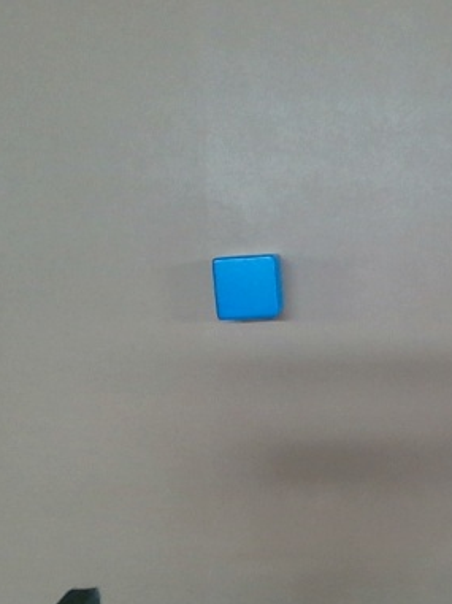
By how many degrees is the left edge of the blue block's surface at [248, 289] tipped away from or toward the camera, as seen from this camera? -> 10° away
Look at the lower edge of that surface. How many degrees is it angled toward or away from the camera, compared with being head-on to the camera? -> 7° away
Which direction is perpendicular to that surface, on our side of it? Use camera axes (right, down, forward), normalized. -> x=-0.21, y=0.15, z=-0.97
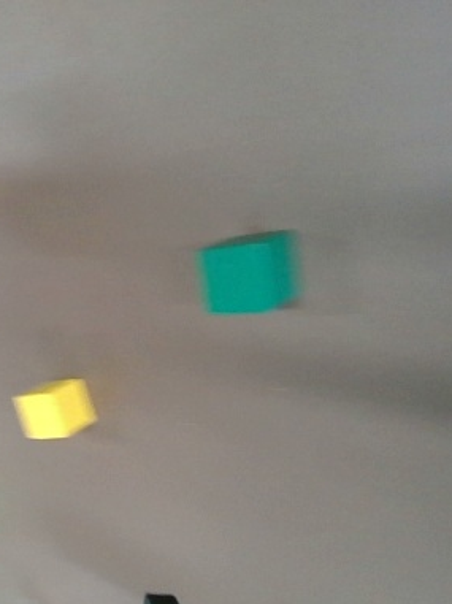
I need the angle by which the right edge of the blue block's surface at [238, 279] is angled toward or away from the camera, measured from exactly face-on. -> 22° toward
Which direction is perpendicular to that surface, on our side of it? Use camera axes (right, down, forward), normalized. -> x=-0.39, y=0.24, z=-0.89
